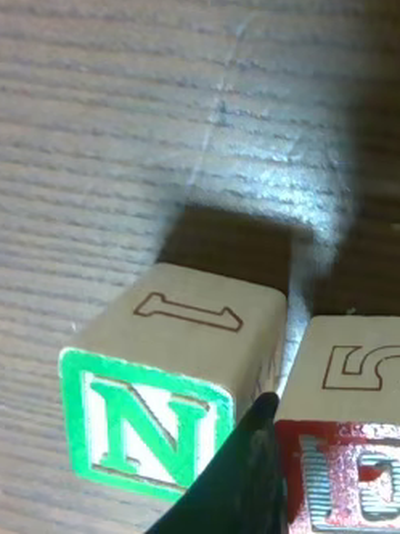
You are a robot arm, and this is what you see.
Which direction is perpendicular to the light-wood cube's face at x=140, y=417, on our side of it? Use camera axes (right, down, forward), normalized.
(-0.41, 0.39, -0.83)
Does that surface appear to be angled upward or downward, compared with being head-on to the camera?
Down.
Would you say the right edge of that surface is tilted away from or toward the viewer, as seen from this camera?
Toward.
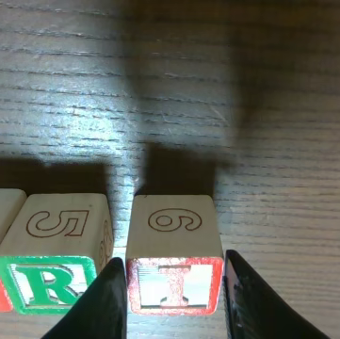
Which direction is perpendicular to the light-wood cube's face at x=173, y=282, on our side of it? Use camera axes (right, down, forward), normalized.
(0.02, 0.49, -0.87)
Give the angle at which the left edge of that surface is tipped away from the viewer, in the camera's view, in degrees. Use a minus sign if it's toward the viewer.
-3
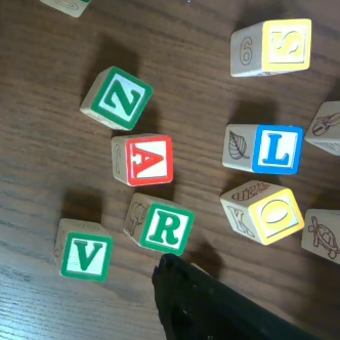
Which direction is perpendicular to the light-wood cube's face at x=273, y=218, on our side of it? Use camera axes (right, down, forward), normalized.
(0.43, 0.13, -0.89)
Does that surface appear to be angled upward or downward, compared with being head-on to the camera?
Down.
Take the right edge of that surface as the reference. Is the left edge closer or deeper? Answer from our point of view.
Closer.
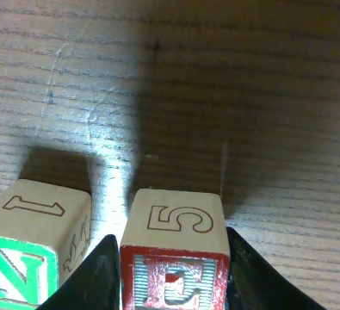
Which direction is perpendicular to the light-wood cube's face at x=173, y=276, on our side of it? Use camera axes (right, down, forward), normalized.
(-0.04, 0.28, -0.96)
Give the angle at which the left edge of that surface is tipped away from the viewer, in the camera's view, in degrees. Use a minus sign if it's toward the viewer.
3
